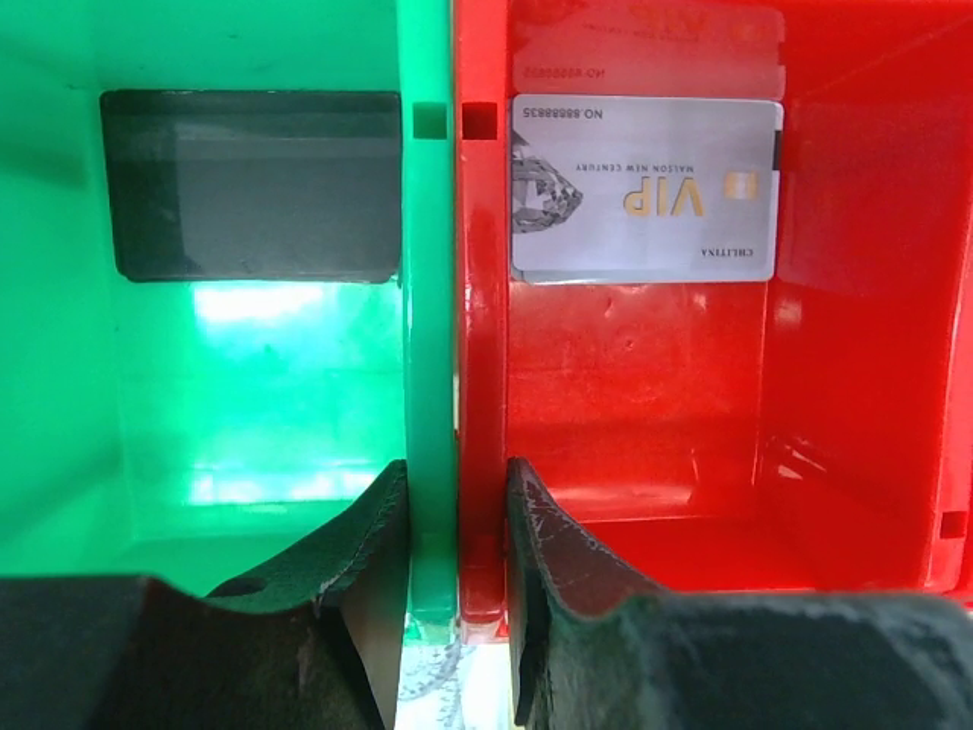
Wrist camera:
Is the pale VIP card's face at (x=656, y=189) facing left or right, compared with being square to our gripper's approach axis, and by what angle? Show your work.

Normal (right, down, forward): x=0.08, y=0.17, z=-0.98
Fingers: x=0.00, y=-0.73, z=0.68
Result: 6° right

